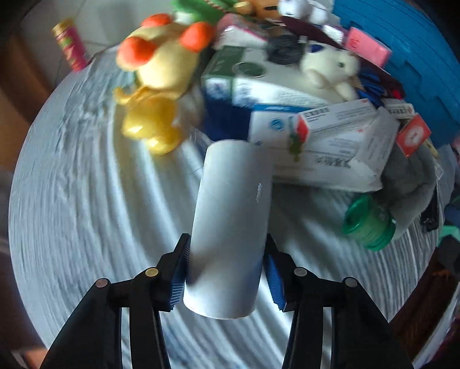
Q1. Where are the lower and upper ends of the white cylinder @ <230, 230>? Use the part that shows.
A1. <216, 319> and <244, 140>

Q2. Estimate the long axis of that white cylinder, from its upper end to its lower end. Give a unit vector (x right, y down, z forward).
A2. (-0.15, 0.94, -0.29)

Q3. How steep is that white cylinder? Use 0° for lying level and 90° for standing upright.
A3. 5°

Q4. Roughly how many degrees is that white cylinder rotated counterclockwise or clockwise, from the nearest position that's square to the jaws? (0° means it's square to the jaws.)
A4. Clockwise by 10°

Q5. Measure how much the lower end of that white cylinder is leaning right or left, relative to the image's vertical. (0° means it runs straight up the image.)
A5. Left by 9°

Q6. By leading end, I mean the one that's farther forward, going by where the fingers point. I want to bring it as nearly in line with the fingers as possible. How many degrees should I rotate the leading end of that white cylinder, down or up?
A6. Turn it down by 60°

